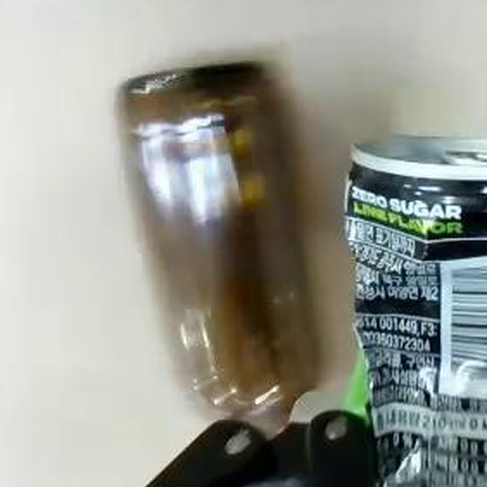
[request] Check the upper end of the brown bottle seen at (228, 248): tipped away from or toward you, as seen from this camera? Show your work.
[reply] Ends: upper (195, 66); lower (271, 427)
Axis, lower to upper (right, down, forward): (-0.19, -0.93, -0.33)
Result: toward
